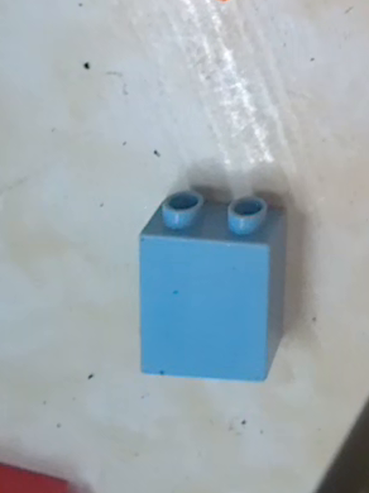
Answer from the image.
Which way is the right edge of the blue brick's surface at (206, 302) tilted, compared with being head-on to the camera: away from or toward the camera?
toward
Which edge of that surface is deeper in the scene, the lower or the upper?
the lower edge
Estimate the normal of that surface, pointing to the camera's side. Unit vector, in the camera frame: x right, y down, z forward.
x=-0.33, y=0.52, z=-0.79
